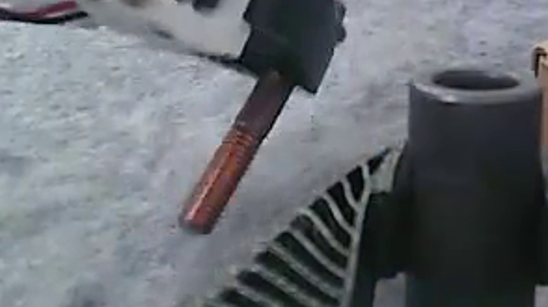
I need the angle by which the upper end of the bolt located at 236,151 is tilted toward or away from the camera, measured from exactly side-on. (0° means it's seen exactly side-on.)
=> Away from the camera by 5°
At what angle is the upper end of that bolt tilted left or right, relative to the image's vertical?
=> Right by 30°
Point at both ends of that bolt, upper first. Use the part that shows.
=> 279,76 and 191,231
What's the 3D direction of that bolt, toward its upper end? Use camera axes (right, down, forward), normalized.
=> [0.46, -0.88, 0.10]
